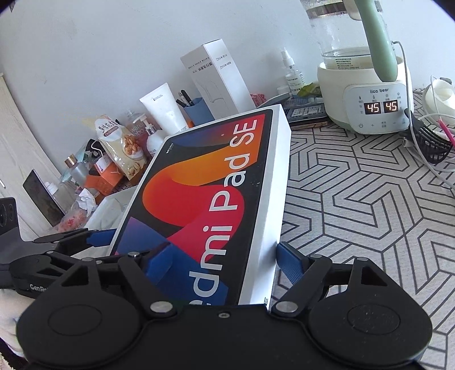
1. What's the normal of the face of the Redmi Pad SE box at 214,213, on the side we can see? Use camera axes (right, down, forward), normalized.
(-0.45, -0.60, -0.67)
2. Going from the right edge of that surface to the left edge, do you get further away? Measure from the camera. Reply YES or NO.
YES
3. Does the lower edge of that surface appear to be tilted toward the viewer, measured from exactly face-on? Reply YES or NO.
YES
